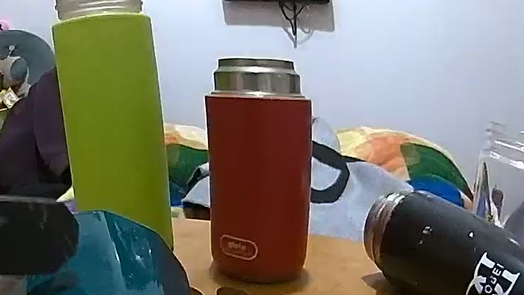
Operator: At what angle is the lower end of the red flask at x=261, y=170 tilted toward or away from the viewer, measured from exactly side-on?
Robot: 9° away from the viewer
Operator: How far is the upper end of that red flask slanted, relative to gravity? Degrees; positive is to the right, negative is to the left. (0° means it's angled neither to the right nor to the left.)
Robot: -1
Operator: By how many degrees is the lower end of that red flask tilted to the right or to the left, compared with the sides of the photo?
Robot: 1° to the right
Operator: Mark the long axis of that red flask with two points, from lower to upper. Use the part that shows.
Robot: x=259, y=284 and x=255, y=58
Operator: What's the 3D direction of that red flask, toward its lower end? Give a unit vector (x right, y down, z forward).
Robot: (-0.01, 1.00, 0.09)
